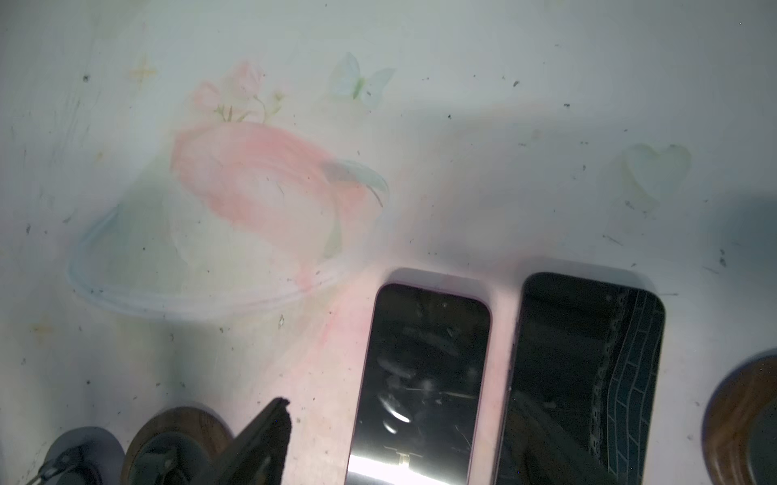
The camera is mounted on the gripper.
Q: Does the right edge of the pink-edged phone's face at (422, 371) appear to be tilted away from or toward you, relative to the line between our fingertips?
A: Toward me.
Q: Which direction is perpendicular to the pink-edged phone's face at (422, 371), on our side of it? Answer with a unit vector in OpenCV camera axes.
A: (-0.20, -0.10, -0.97)
